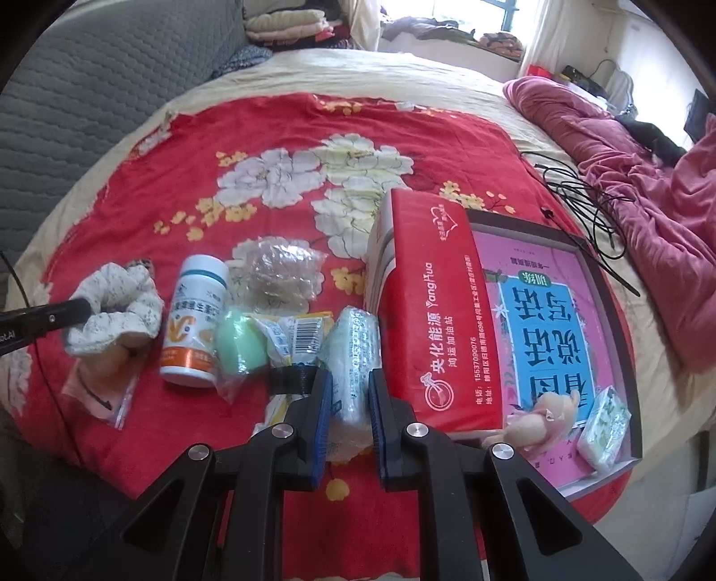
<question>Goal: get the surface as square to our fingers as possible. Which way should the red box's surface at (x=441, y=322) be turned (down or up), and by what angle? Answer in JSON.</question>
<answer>{"turn": "down", "degrees": 43}</answer>
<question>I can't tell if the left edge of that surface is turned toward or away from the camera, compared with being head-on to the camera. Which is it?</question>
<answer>toward</answer>
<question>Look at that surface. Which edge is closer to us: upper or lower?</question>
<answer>the lower edge</answer>
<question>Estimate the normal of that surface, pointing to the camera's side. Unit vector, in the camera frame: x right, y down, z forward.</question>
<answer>x=0.14, y=-0.52, z=-0.84</answer>
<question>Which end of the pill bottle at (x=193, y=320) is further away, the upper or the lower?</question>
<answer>the upper end</answer>
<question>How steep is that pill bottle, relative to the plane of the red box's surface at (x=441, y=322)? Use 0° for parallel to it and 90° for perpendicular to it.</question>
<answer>2 deg</answer>
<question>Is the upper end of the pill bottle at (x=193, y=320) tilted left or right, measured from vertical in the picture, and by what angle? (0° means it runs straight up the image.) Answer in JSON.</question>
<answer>{"direction": "right", "degrees": 12}</answer>
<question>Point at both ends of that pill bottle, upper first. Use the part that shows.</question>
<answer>(x=209, y=255) and (x=183, y=386)</answer>
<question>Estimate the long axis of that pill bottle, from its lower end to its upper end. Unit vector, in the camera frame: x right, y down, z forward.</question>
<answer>x=-0.07, y=-0.84, z=0.53</answer>
